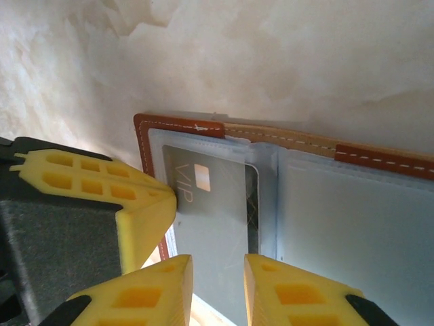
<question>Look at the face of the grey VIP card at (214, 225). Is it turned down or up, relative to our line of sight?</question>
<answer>down</answer>
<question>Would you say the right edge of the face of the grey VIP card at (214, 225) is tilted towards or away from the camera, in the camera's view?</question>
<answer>towards</answer>
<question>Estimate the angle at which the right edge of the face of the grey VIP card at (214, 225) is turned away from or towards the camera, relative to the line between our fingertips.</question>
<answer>42° towards</answer>
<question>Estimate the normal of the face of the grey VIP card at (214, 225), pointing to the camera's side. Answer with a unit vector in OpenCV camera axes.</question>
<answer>x=-0.67, y=0.28, z=-0.69</answer>
